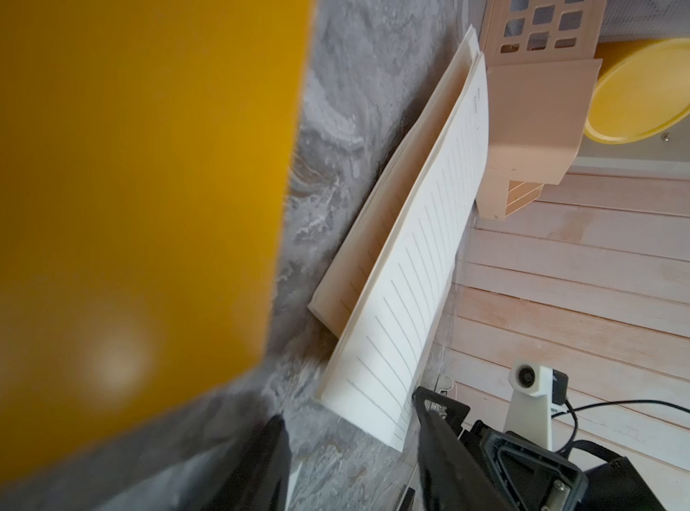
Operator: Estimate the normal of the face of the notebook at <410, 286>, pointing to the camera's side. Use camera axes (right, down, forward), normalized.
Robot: [0.81, 0.19, -0.55]
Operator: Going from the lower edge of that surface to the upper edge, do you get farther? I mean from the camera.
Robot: no
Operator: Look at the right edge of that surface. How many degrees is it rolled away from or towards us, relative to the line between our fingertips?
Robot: away from us by 56°
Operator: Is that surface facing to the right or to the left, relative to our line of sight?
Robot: to the right
